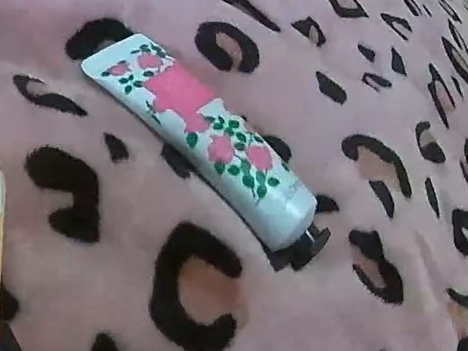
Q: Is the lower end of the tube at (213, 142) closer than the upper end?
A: yes
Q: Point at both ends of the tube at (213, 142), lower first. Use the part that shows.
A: (311, 260) and (99, 38)
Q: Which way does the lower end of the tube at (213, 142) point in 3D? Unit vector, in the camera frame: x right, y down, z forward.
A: [0.69, 0.69, -0.22]
